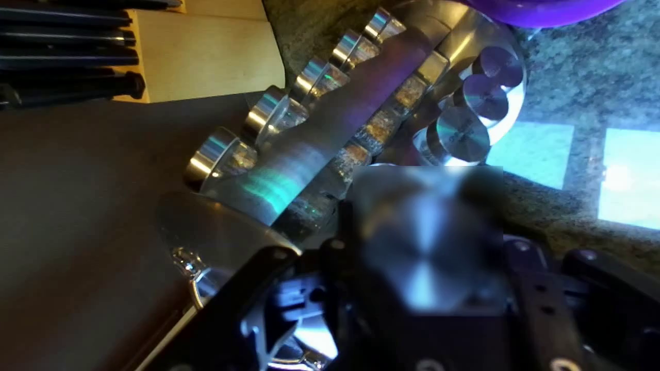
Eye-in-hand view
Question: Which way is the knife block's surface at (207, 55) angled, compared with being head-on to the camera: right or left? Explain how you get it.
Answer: Normal (right, down, forward): [0.84, 0.20, -0.51]
Result: Right

